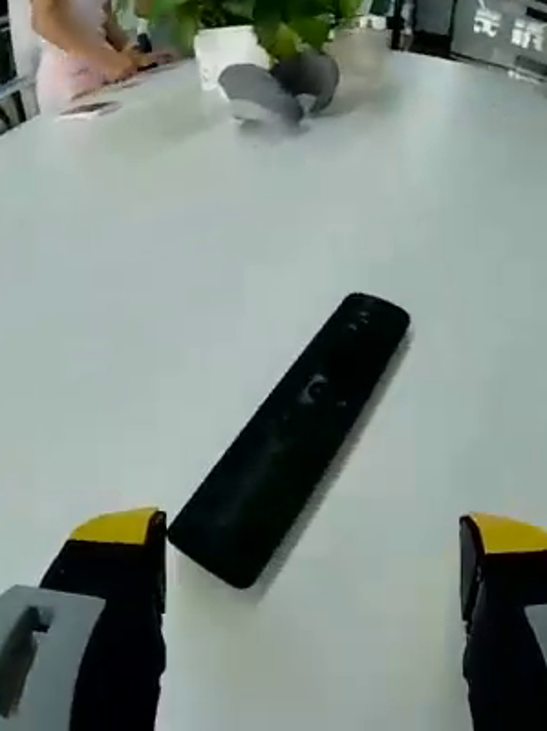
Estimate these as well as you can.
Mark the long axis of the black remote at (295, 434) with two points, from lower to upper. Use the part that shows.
(200, 564) and (387, 300)

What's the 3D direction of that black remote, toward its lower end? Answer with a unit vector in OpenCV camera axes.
x=-0.57, y=0.69, z=-0.45

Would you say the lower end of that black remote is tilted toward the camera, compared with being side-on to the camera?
yes

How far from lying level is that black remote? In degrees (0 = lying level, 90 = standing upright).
1 degree

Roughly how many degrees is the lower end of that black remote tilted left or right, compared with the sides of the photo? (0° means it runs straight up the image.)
left by 35 degrees

